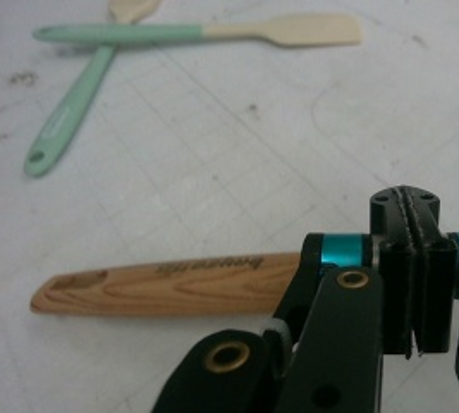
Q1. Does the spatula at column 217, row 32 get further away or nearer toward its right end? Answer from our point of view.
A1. Nearer

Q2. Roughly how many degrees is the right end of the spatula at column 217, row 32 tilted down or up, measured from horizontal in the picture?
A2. Up by 1°

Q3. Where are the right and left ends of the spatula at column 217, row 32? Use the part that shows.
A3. column 360, row 29 and column 34, row 35

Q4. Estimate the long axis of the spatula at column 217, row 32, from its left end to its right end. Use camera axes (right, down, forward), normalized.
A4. [0.98, -0.08, -0.20]

